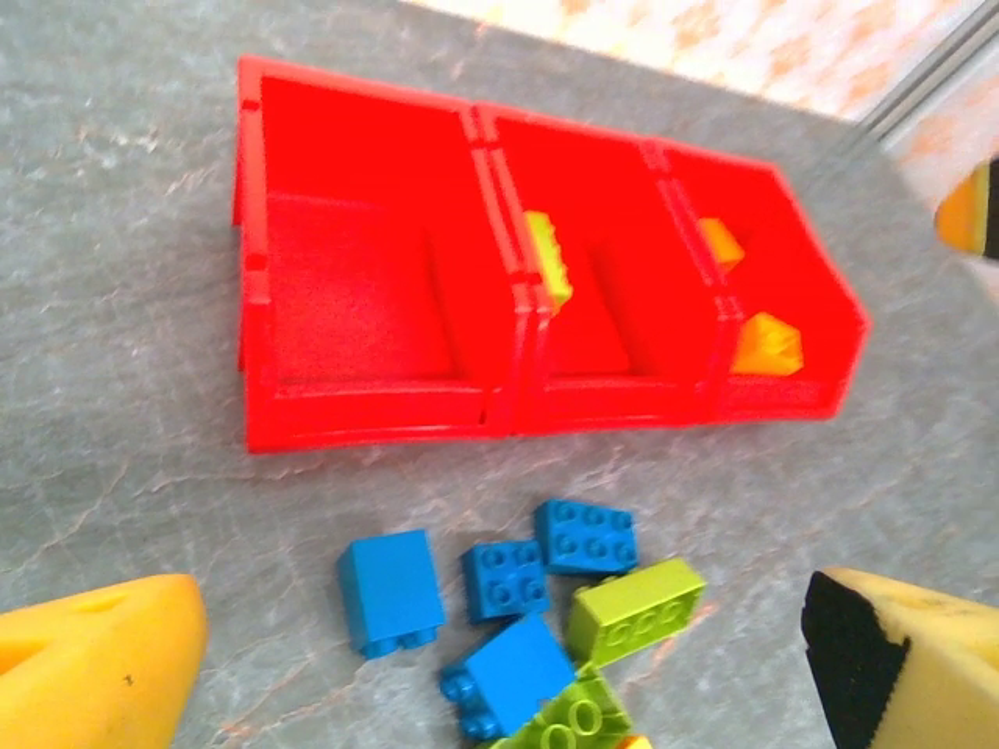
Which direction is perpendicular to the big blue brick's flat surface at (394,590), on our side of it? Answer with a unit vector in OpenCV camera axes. (0.36, -0.46, -0.81)
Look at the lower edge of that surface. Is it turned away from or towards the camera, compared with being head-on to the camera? towards
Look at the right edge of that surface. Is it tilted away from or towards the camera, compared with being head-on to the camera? away
